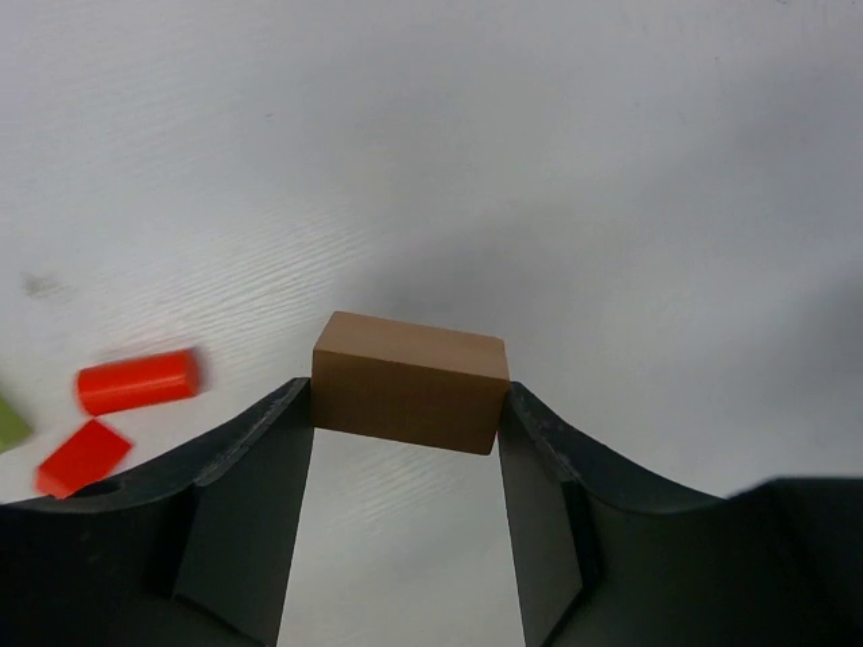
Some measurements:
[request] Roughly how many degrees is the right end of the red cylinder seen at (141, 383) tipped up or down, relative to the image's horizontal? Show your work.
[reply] Ends: right (199, 371); left (77, 395)
Result: Up by 11 degrees
